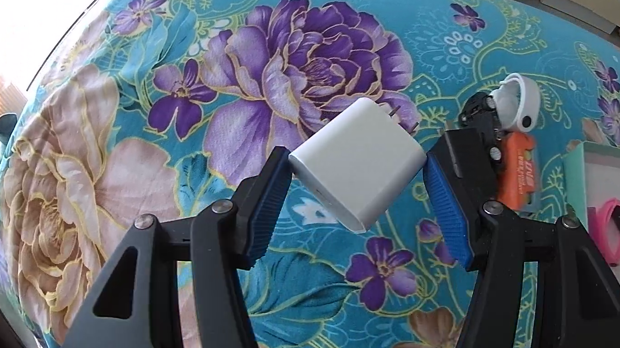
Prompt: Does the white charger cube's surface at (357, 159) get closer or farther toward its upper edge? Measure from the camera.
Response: Farther.

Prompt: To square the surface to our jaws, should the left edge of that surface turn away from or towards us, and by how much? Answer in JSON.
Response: {"turn": "away", "degrees": 8}

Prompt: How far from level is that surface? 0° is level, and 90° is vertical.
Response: 2°.

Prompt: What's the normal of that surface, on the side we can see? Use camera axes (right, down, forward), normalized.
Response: (0.01, -0.30, -0.95)

